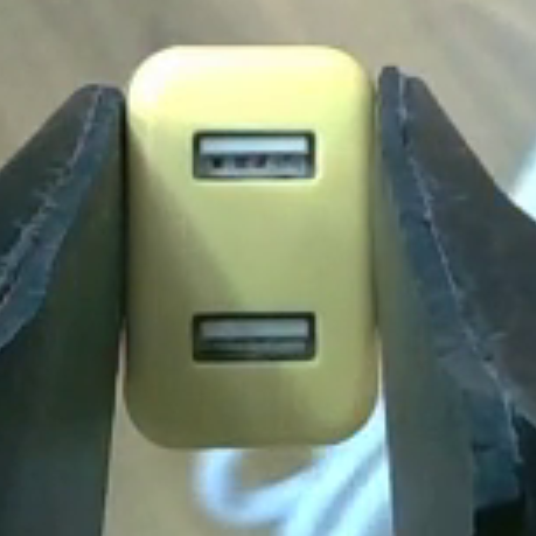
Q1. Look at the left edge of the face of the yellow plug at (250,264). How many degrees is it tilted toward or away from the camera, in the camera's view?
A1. 3 degrees toward

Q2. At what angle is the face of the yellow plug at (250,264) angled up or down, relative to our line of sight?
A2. 4 degrees down

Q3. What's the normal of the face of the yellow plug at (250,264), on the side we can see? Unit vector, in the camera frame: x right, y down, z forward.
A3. [0.06, 0.07, -1.00]

